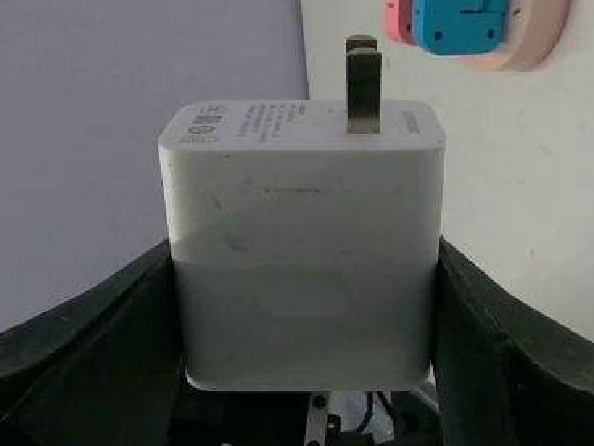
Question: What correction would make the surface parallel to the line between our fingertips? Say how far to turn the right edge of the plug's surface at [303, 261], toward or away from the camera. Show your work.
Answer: Normal (right, down, forward): [-0.06, 0.46, -0.89]
Line between the fingertips: [1.00, 0.00, -0.07]
Result: 0°

